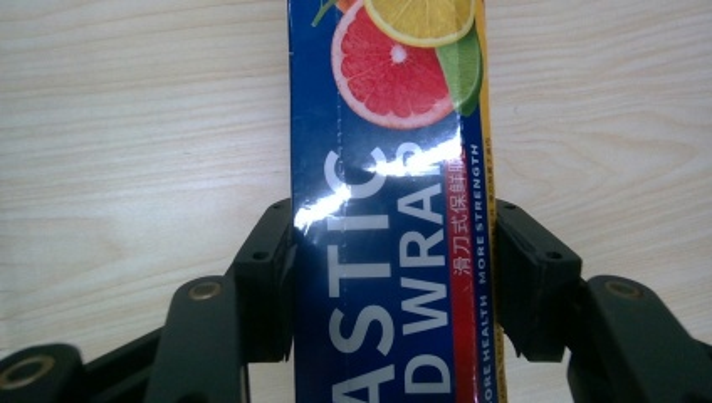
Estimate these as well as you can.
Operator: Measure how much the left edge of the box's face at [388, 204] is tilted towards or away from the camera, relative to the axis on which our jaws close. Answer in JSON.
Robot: {"direction": "away", "degrees": 1}
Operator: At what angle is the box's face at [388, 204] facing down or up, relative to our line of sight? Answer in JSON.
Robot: {"direction": "up", "degrees": 5}
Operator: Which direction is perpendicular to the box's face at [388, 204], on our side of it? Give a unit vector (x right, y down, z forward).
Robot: [-0.02, -0.10, -0.99]
